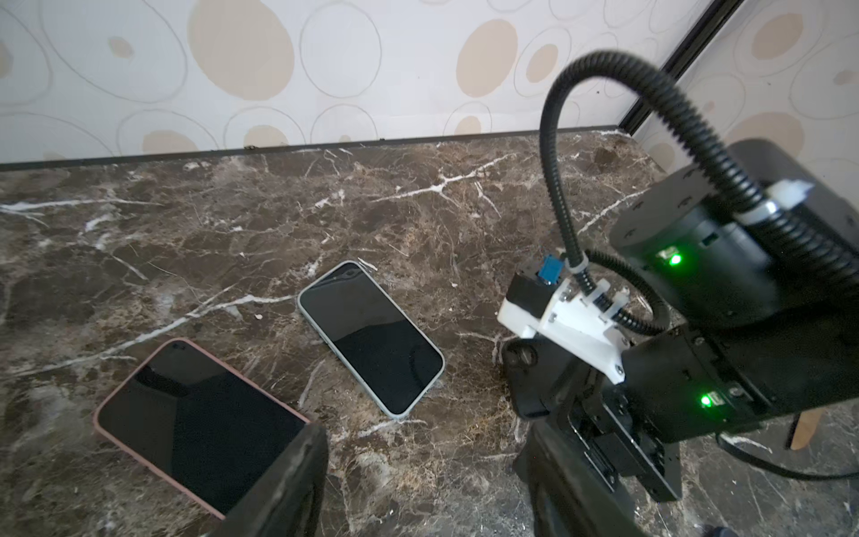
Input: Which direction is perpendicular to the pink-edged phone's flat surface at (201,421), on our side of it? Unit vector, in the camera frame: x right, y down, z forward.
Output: [0.23, -0.51, -0.83]
